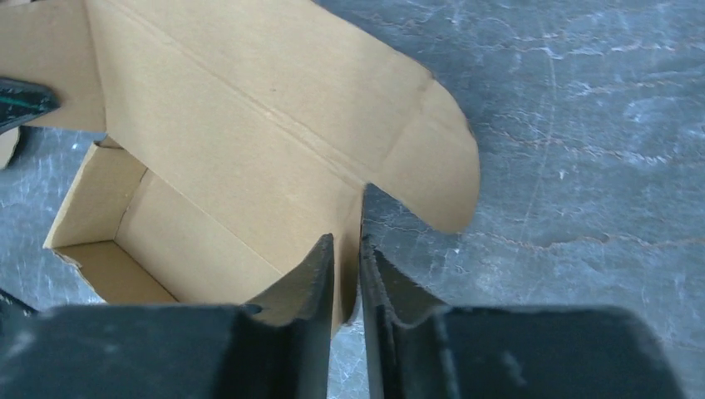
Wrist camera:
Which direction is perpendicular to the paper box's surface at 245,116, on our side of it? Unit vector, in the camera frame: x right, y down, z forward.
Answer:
x=-0.47, y=0.38, z=-0.79
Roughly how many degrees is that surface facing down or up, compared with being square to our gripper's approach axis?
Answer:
up by 25°
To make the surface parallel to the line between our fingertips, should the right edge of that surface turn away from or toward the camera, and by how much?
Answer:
turn it away from the camera by 28°
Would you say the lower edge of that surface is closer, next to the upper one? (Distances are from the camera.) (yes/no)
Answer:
no
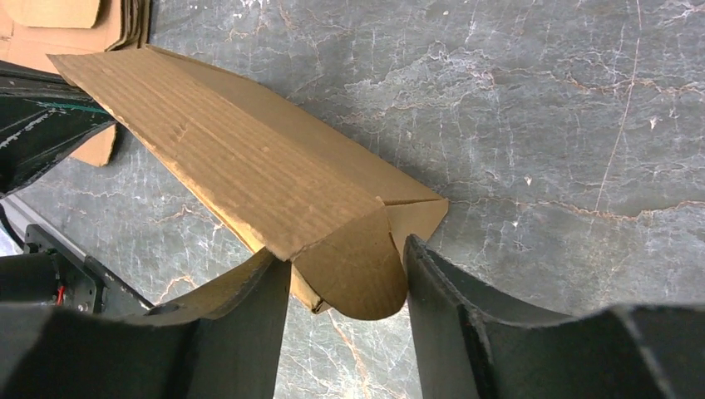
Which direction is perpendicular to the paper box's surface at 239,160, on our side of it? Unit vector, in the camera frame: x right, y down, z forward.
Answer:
x=0.12, y=-0.73, z=-0.67
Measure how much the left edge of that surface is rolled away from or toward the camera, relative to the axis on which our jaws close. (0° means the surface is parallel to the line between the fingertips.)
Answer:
toward the camera by 7°
